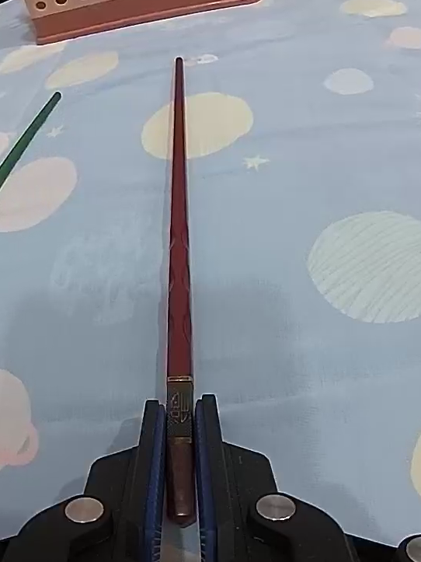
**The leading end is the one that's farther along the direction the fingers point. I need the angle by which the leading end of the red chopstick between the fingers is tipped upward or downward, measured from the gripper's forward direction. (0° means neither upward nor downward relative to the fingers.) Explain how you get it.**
Ends: upper <177, 58>; lower <181, 525>
Axis, lower to upper (right, down, forward): (-0.05, -0.76, 0.64)
Fingers: (-0.05, -0.22, 0.97)
Result: Up by 37 deg.

